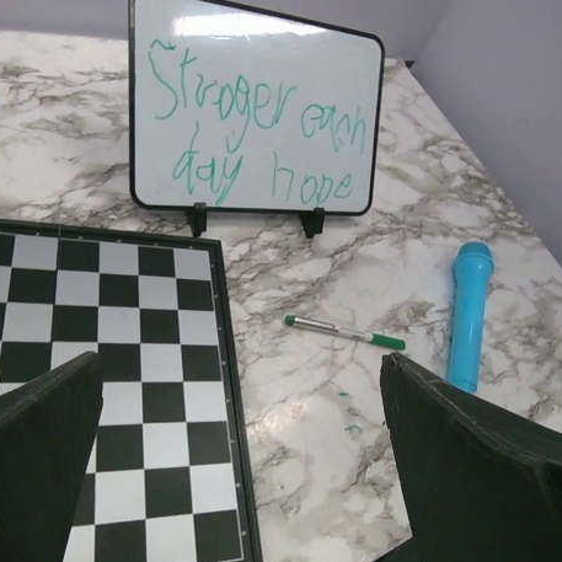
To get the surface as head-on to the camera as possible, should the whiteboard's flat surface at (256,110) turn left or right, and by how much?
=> Turn it left by 24 degrees.
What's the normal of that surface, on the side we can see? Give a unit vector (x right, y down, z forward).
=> x=0.45, y=0.17, z=-0.88
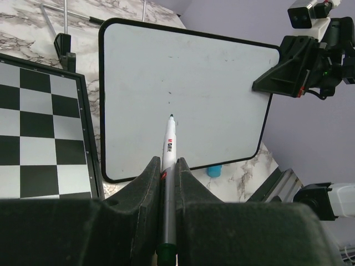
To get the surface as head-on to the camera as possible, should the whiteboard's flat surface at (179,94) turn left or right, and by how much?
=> Turn it left by 30 degrees.
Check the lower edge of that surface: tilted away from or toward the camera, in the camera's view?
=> Away from the camera.
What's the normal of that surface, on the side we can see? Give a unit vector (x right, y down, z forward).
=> x=0.48, y=0.37, z=-0.79
